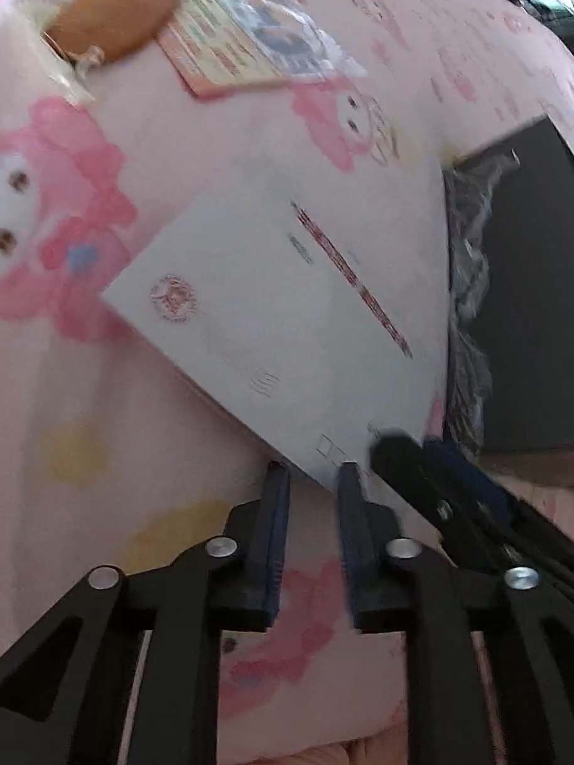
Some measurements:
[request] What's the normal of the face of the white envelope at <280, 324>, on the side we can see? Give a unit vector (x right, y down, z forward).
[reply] x=0.60, y=-0.09, z=-0.80
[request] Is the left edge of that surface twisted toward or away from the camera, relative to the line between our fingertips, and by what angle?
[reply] 39 degrees toward the camera
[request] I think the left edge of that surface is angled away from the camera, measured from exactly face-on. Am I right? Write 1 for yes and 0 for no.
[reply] 0
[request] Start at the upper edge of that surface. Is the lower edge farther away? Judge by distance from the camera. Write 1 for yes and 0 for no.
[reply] 0
